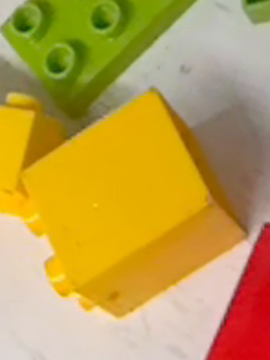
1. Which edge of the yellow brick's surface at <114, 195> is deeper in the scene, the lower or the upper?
the upper edge
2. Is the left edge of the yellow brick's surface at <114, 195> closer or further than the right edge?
further
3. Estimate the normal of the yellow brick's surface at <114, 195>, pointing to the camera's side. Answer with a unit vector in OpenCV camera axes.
[-0.33, -0.26, -0.91]
